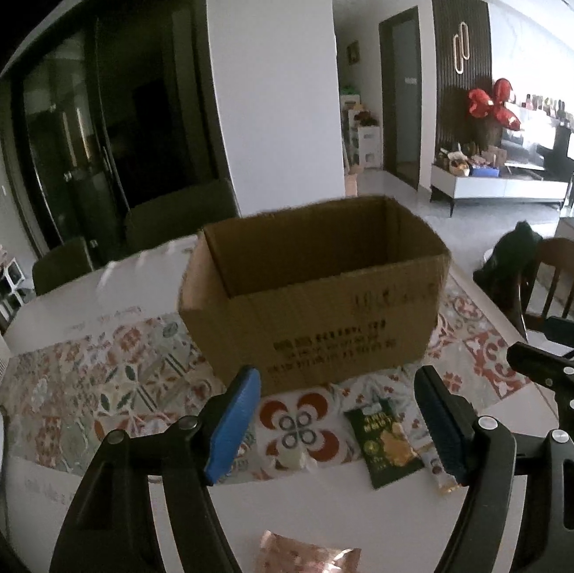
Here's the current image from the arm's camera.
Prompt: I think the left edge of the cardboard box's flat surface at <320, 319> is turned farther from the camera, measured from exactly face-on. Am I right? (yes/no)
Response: No

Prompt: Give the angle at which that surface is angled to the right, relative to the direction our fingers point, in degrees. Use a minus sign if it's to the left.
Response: 15

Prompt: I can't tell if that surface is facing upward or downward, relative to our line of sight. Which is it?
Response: Downward

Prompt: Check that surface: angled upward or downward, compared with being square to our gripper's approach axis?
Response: Downward

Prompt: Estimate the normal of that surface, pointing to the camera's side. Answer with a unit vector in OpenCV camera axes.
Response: [0.10, 0.63, -0.77]

